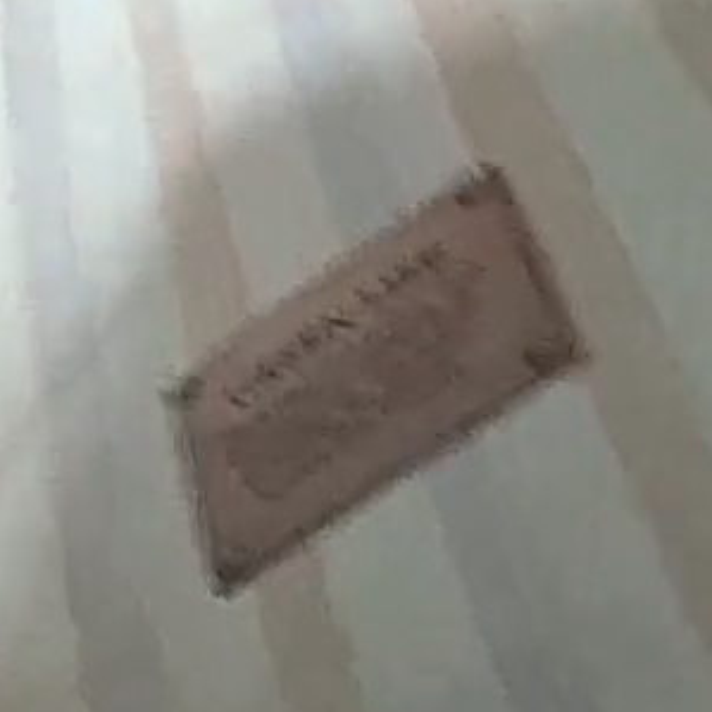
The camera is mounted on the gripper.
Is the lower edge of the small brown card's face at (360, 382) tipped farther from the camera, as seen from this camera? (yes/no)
no
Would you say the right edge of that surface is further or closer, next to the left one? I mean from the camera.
closer
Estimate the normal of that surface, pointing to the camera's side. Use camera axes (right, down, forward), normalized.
[-0.56, -0.44, -0.70]
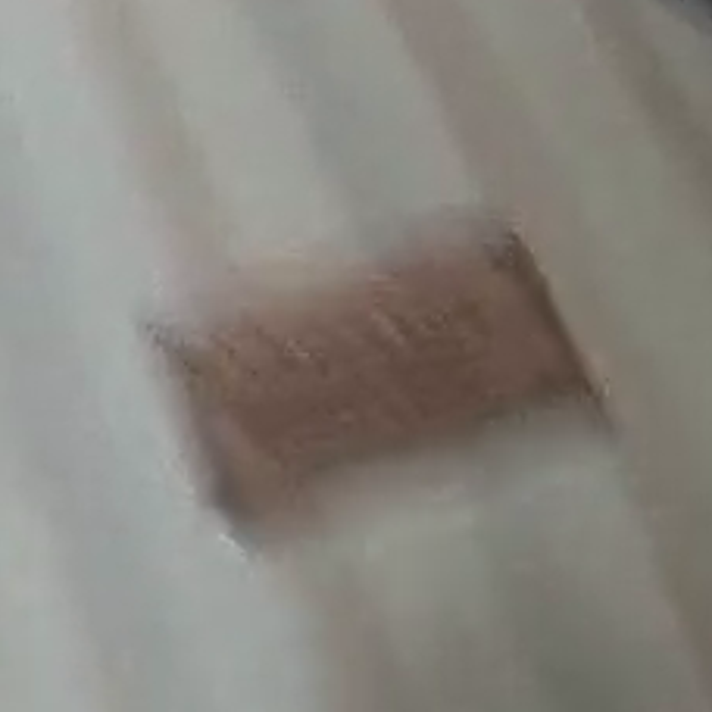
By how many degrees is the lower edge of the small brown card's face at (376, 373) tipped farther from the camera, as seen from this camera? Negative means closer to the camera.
-31
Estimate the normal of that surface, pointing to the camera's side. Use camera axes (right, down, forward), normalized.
[-0.09, -0.52, -0.85]
